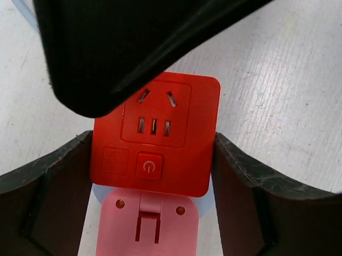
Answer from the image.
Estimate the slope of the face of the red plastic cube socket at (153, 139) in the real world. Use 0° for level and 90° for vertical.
2 degrees

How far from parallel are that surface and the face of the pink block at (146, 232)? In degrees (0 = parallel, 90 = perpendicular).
7 degrees

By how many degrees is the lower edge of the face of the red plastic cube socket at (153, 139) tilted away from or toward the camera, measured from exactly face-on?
5 degrees away

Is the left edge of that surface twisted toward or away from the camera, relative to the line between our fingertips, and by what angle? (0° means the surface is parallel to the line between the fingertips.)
1 degree away

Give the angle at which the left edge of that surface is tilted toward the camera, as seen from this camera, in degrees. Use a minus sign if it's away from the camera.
-4

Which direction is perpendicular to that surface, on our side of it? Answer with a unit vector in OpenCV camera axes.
x=0.00, y=0.04, z=-1.00

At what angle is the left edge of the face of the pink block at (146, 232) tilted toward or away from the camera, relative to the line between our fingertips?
0 degrees

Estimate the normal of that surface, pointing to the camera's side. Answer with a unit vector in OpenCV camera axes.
x=0.02, y=-0.08, z=-1.00

